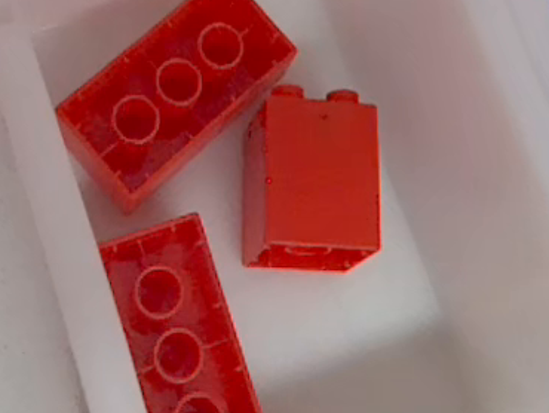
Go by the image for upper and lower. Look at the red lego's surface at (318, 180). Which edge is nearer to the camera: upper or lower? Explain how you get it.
Normal (right, down, forward): (0.23, -0.22, -0.95)
Result: Lower.
